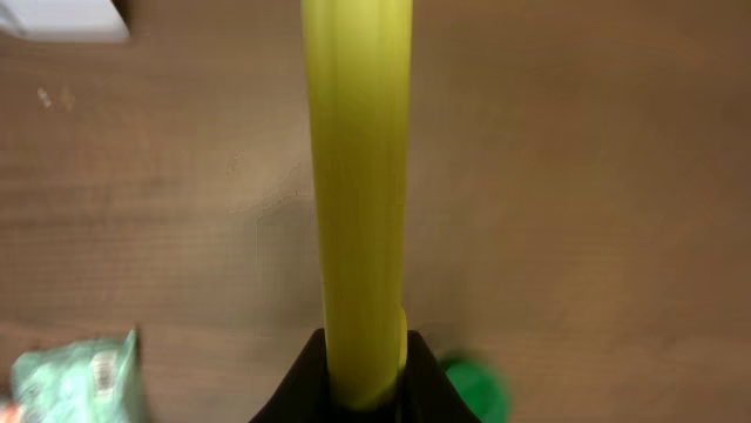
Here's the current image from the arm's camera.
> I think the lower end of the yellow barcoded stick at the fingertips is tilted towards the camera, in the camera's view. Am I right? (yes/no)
No.
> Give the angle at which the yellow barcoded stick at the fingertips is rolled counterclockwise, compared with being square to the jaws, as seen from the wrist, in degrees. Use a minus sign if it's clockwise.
1
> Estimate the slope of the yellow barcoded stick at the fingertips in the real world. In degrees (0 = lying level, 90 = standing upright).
19 degrees.
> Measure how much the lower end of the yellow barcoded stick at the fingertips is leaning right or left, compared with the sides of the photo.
Right by 2 degrees.
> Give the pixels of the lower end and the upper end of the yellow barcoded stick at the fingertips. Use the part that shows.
column 365, row 409 and column 353, row 0
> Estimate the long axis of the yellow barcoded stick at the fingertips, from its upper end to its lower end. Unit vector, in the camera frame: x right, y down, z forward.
[0.01, 0.94, 0.35]
